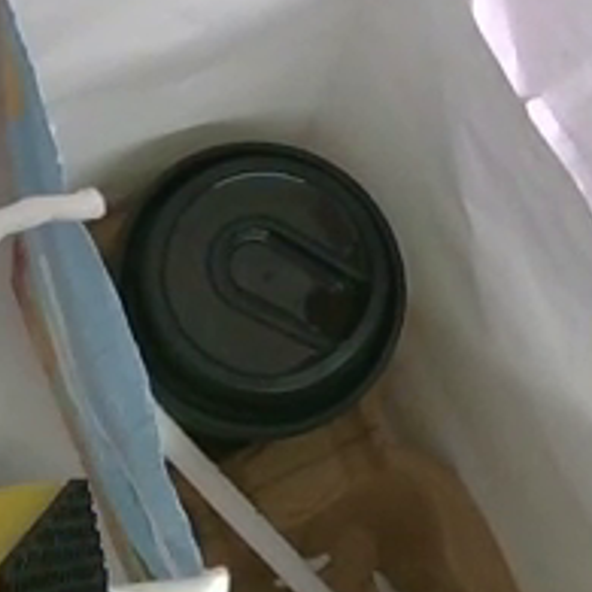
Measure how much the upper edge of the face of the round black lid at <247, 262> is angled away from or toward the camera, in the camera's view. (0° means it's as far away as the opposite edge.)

18 degrees away from the camera

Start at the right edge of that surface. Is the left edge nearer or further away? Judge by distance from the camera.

Nearer

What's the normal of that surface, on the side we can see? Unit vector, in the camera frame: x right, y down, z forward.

(0.21, -0.28, -0.94)

